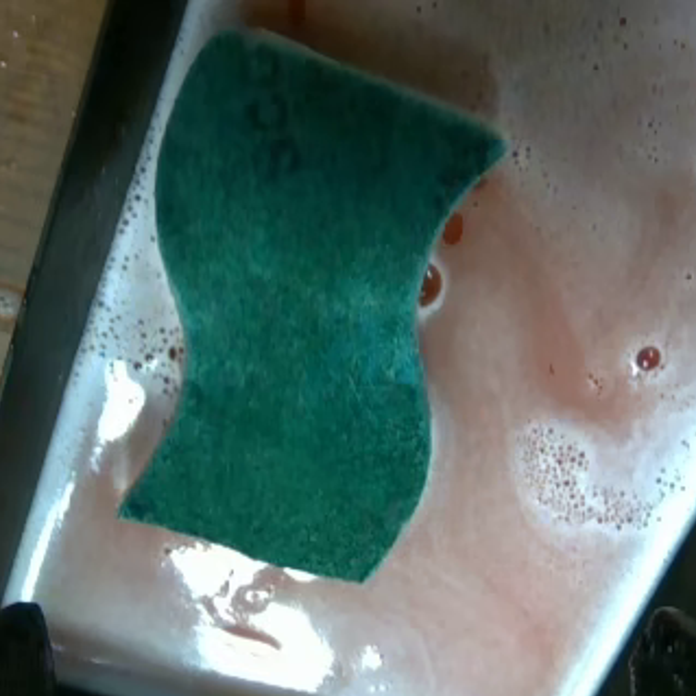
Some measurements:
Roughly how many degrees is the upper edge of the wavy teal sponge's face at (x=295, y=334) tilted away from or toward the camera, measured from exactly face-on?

13° toward.

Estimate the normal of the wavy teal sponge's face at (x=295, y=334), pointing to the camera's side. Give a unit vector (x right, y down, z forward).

(-0.02, 0.24, -0.97)

